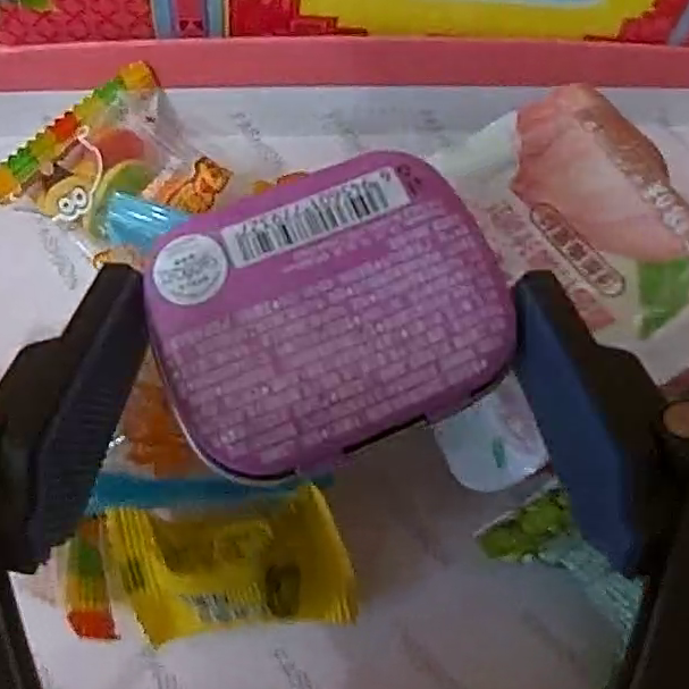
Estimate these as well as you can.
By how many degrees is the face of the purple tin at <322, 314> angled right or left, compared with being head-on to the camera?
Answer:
2 degrees left.
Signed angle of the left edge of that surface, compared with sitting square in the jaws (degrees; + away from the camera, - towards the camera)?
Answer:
3
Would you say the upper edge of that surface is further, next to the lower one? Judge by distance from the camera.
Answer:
Yes.
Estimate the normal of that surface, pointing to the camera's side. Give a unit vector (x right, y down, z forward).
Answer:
x=0.00, y=-0.23, z=-0.97
